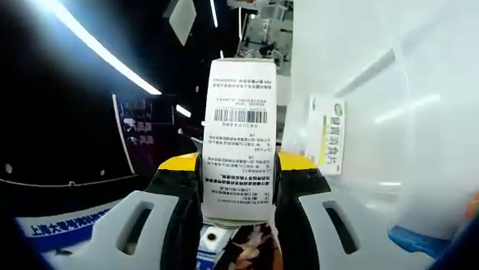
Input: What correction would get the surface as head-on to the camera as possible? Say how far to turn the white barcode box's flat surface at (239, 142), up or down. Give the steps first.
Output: Normal (right, down, forward): [-0.04, -0.11, -0.99]
Result: Turn it down by 3°.
